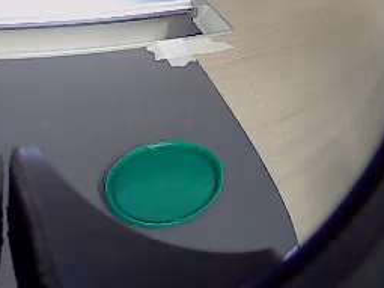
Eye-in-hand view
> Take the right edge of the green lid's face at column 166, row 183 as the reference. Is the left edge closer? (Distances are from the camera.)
Yes
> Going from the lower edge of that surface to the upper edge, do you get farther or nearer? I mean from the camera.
Farther
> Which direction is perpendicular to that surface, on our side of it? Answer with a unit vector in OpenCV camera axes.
x=0.20, y=-0.68, z=-0.70
